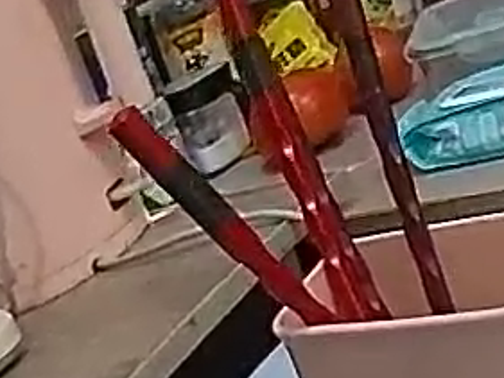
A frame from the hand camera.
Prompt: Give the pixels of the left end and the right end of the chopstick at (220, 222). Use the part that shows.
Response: (111, 111) and (332, 331)

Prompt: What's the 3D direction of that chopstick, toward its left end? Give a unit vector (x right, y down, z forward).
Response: [-0.65, -0.65, -0.38]

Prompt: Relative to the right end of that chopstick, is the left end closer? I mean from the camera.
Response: yes

